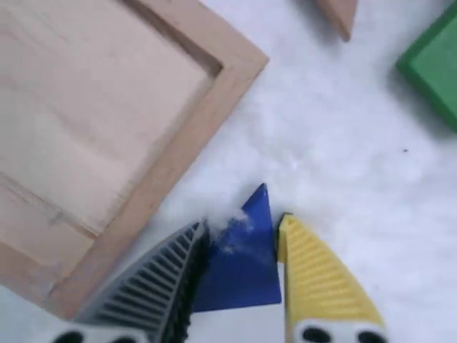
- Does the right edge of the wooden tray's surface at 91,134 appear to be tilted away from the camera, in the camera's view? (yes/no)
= No
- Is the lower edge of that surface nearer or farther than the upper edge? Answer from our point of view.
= Farther
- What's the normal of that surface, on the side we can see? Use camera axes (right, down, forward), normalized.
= (-0.10, 0.32, -0.94)
